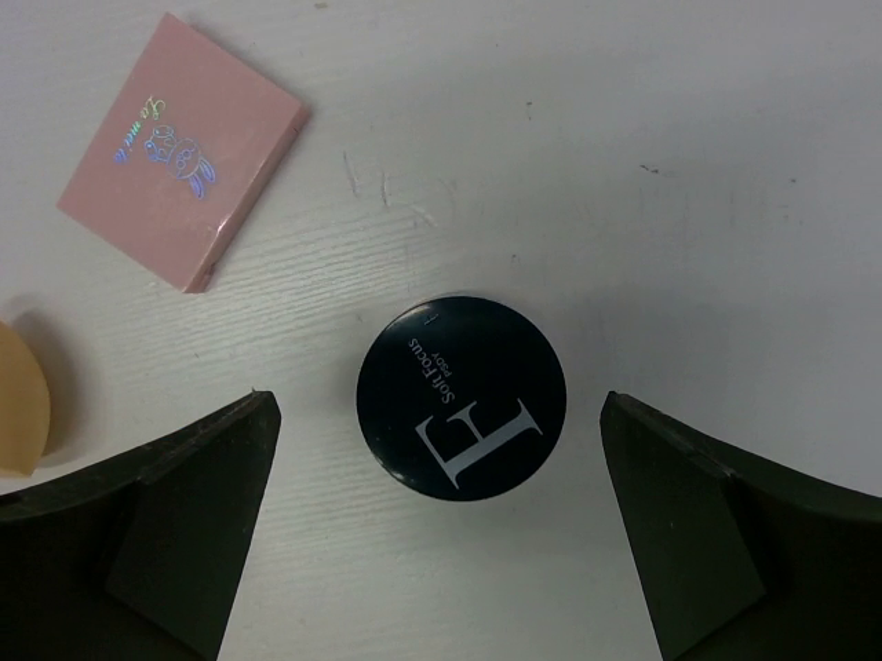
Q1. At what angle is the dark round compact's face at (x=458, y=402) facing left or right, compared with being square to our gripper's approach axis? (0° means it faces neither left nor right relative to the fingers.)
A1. Left by 2 degrees.

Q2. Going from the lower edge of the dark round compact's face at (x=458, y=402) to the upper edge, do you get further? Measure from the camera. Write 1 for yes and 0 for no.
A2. 0

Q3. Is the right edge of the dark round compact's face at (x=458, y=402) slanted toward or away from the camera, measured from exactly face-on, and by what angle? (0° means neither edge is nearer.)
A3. 0 degrees.

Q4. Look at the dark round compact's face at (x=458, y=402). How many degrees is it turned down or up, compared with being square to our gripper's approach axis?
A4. Up by 42 degrees.

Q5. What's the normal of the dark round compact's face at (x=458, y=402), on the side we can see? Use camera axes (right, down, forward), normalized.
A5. (-0.03, 0.12, -0.99)

